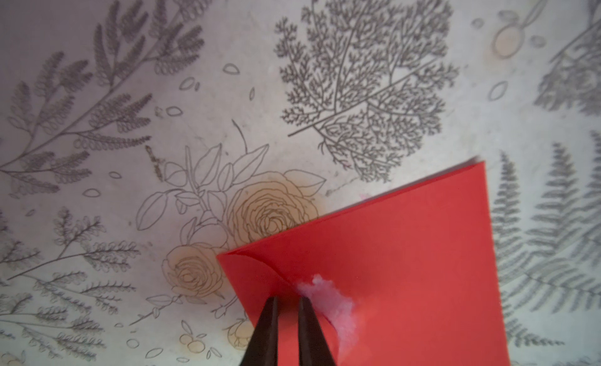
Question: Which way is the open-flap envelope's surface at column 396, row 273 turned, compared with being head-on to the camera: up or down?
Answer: Down.

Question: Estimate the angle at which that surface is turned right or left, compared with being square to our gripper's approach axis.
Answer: 1° left.

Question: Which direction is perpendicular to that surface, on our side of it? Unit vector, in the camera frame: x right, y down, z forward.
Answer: (0.02, 0.28, -0.96)

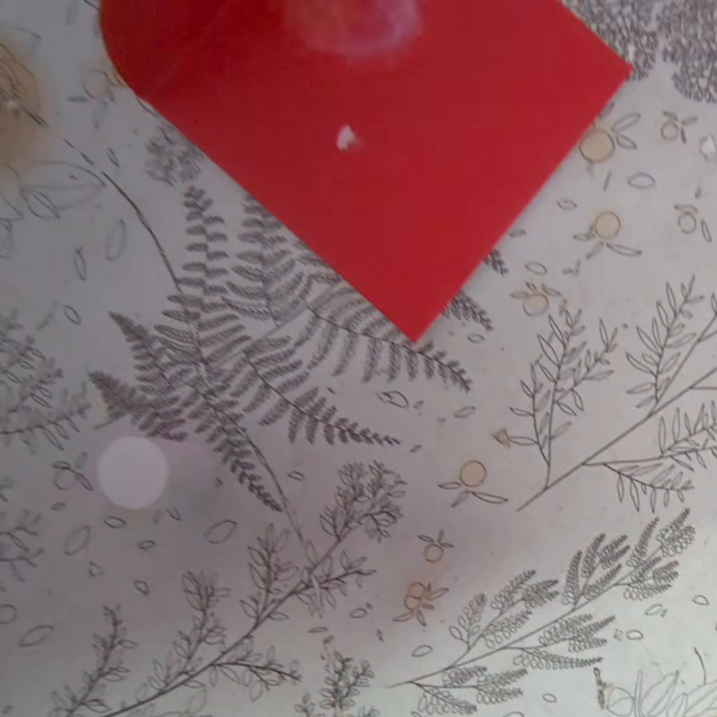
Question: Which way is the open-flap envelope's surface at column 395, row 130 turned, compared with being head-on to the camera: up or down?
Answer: Up.

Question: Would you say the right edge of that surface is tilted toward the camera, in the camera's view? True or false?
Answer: True.

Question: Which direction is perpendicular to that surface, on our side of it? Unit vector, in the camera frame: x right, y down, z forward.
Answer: (-0.39, -0.20, -0.90)

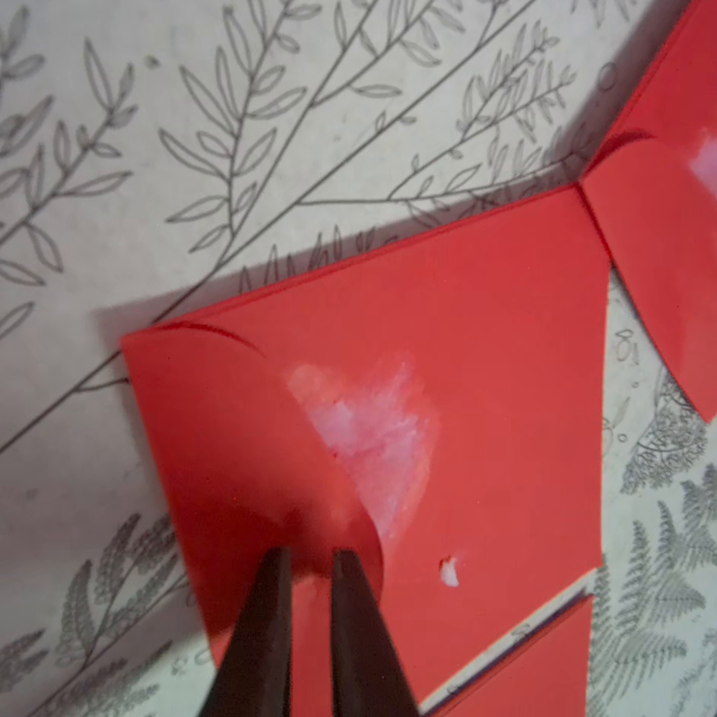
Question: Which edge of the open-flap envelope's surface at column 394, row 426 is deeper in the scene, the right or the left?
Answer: Right.

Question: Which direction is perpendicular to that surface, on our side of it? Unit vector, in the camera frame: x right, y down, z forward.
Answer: (0.55, 0.31, -0.78)

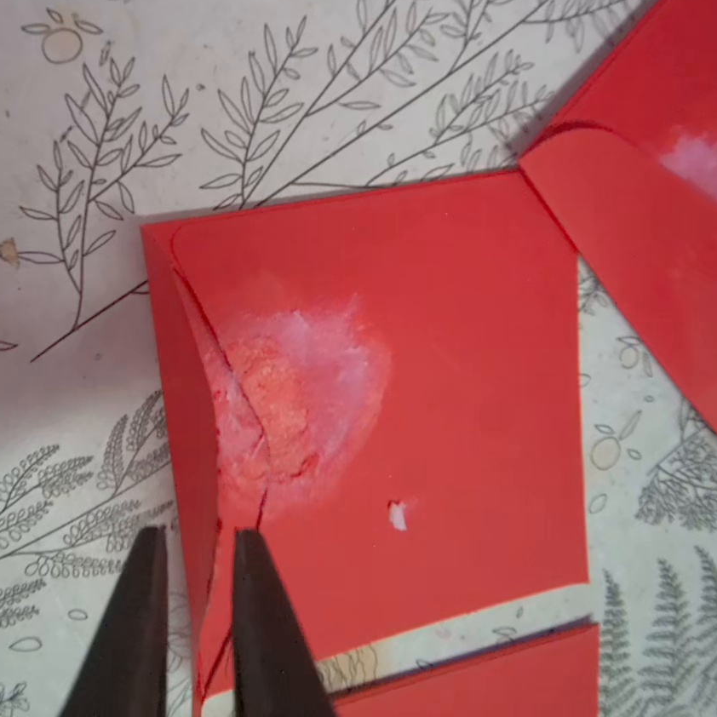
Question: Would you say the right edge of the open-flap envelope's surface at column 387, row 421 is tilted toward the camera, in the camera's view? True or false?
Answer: False.

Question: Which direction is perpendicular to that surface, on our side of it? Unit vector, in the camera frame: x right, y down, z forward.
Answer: (0.41, 0.33, -0.85)

